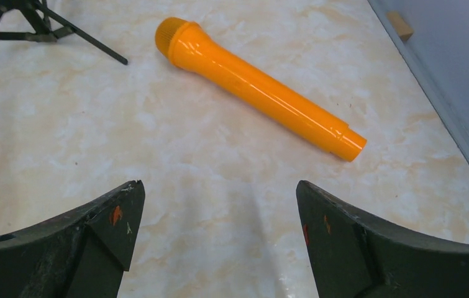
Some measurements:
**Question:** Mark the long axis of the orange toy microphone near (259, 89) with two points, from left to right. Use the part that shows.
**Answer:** (158, 26) and (359, 152)

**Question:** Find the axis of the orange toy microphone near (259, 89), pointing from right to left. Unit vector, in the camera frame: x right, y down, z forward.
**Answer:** x=-0.81, y=-0.56, z=0.18

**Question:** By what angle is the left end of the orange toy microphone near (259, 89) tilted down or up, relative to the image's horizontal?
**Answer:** 32 deg up.

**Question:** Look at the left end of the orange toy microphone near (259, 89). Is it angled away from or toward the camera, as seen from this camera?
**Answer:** Away.

